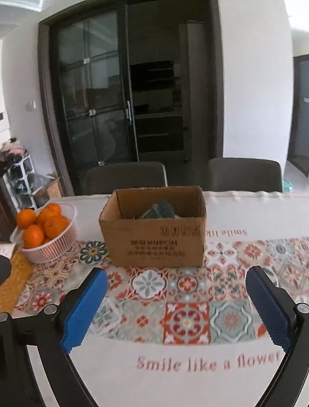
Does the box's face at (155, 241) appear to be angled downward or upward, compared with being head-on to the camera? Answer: down
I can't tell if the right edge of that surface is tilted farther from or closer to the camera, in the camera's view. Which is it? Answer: closer
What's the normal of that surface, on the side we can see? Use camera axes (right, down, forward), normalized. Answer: [-0.12, 0.52, -0.85]
